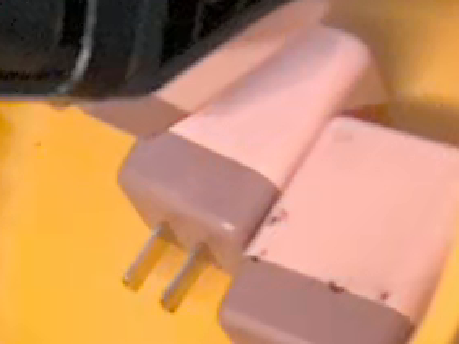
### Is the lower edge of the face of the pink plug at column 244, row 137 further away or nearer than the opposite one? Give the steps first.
Normal (right, down, forward): (-0.29, -0.60, -0.75)
Result: Nearer

